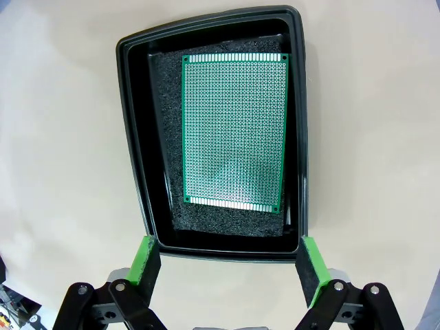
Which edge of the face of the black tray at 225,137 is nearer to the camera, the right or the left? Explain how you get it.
Normal (right, down, forward): (-0.25, 0.25, -0.93)
Result: Right
